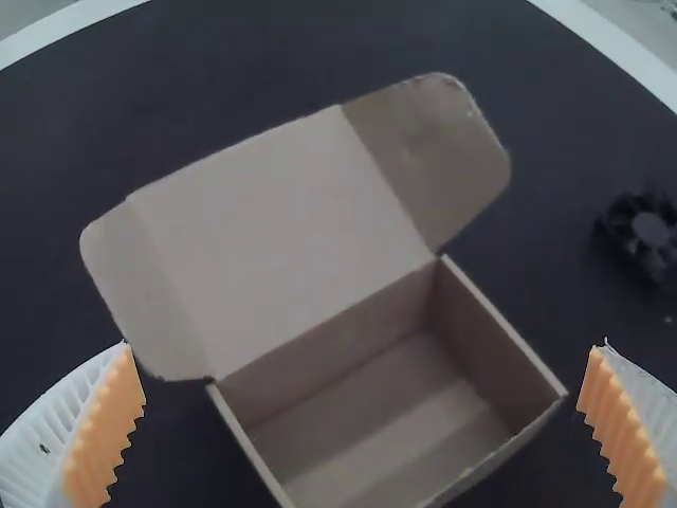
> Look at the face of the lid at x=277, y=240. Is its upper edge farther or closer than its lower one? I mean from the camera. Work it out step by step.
Normal (right, down, forward): (0.22, -0.29, -0.93)
Result: farther
